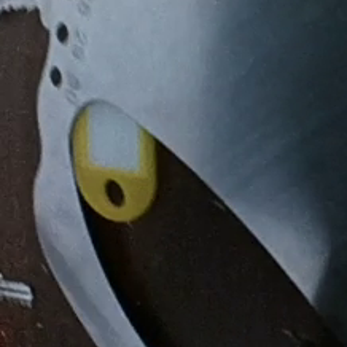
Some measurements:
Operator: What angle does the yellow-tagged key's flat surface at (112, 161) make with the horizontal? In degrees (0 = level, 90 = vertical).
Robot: 5°
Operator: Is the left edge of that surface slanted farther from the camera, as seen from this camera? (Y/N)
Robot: Y
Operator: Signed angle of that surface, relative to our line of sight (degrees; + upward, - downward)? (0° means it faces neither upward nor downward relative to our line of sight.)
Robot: -16
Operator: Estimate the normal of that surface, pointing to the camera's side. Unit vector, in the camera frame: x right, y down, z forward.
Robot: (-0.54, 0.24, -0.81)
